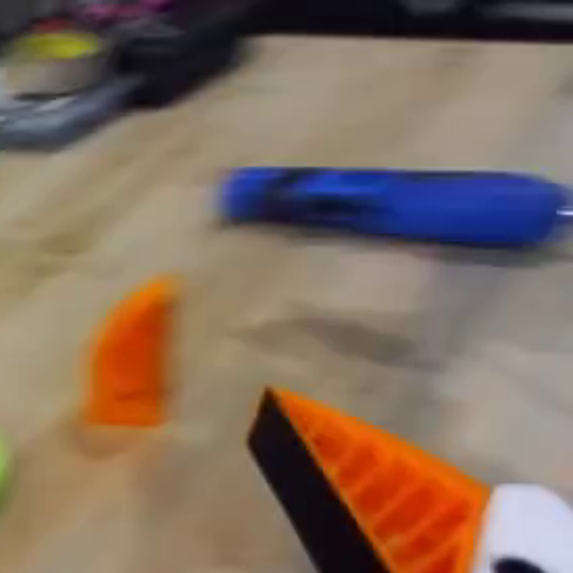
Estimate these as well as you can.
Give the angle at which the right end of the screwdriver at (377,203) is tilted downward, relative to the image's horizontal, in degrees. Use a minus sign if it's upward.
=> 4
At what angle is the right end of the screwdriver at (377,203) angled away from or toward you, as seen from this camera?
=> toward by 8 degrees
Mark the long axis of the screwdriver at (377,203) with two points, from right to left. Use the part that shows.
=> (568,216) and (220,192)
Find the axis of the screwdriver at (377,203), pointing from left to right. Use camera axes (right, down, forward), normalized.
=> [0.96, 0.17, -0.20]
